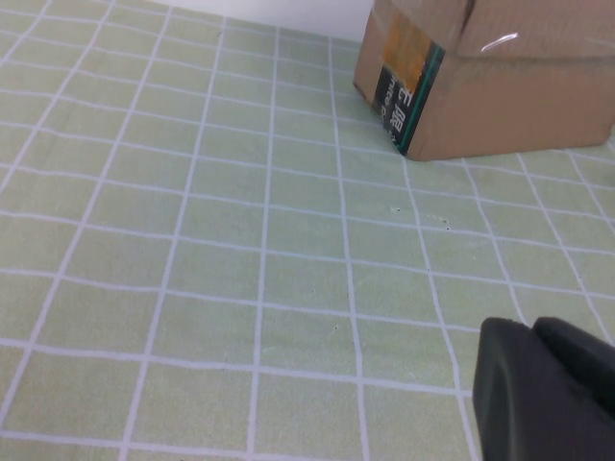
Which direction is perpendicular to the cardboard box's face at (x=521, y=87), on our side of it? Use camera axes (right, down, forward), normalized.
[0.34, 0.70, -0.63]
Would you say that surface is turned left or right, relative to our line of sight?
Right.
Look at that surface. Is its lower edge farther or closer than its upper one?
Farther.
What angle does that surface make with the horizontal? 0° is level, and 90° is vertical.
87°.
